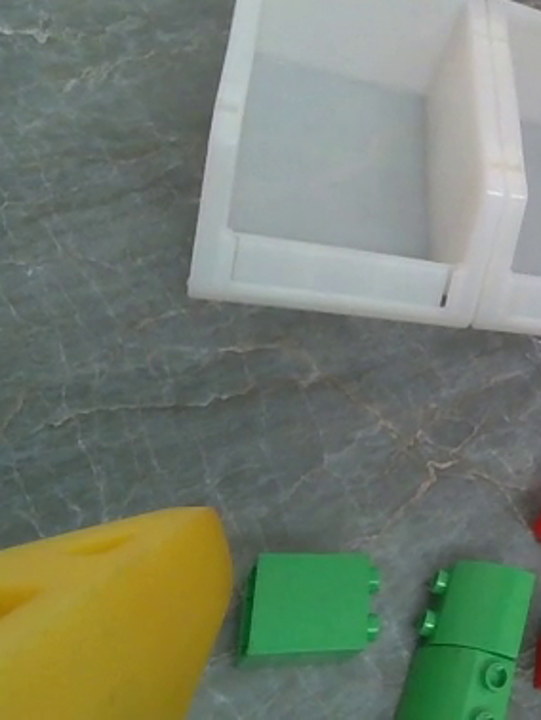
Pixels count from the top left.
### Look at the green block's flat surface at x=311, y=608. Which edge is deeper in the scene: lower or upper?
The upper edge.

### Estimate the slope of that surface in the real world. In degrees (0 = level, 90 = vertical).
2 degrees.

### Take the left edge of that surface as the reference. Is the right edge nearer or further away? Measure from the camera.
Further away.

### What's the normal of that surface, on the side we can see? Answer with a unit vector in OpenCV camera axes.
(0.11, -0.41, -0.90)

